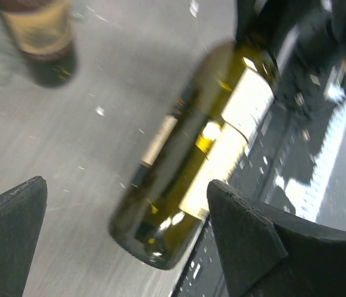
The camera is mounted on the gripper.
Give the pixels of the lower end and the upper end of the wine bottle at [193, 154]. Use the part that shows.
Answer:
[134, 256] and [256, 43]
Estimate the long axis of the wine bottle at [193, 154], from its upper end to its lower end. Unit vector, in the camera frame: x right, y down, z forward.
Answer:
(-0.49, 0.87, -0.09)
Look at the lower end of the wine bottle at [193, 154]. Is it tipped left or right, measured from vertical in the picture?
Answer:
Left.
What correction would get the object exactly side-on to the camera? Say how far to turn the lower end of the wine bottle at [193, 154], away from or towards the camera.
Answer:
Turn it 7 degrees away from the camera.
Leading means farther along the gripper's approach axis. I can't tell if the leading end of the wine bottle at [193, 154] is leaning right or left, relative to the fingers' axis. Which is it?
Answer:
Right.
